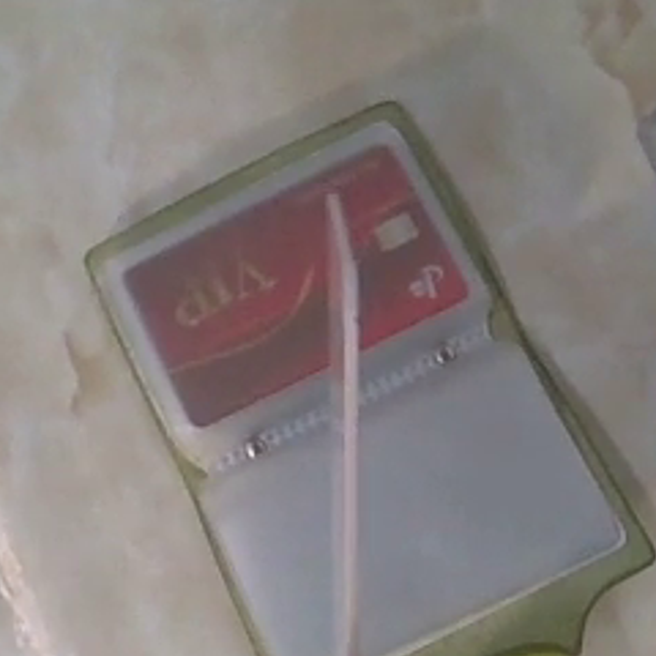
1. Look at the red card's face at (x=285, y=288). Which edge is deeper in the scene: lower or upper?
The upper edge.
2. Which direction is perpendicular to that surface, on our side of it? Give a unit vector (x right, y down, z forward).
(-0.13, -0.35, -0.93)
